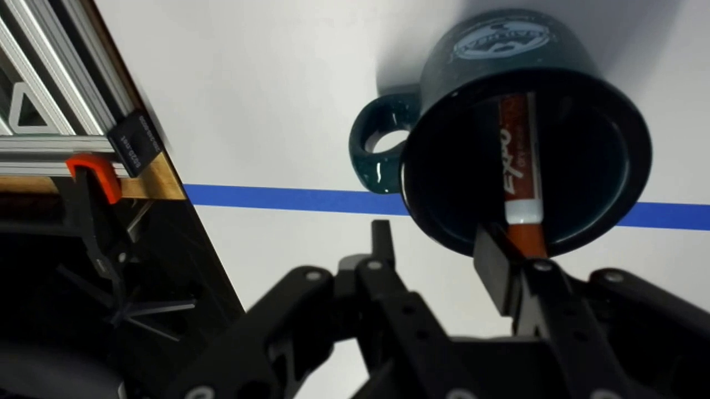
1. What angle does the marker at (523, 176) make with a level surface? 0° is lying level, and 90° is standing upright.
37°
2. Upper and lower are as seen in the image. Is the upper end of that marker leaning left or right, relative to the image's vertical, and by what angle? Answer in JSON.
{"direction": "left", "degrees": 3}
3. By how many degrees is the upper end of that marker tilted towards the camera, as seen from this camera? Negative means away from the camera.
1
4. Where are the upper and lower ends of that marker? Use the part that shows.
(518, 93) and (528, 257)
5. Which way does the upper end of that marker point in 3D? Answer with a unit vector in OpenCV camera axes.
[-0.08, -1.00, -0.04]
